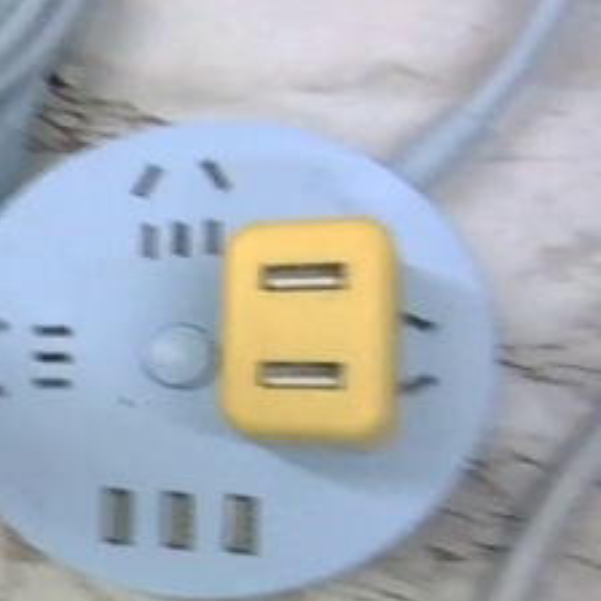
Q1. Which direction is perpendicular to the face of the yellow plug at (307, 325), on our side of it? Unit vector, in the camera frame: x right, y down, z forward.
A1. x=-0.07, y=-0.16, z=-0.99

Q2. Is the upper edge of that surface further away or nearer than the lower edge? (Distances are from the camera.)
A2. further away

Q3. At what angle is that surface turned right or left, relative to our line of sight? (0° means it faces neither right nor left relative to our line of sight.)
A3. left by 4°

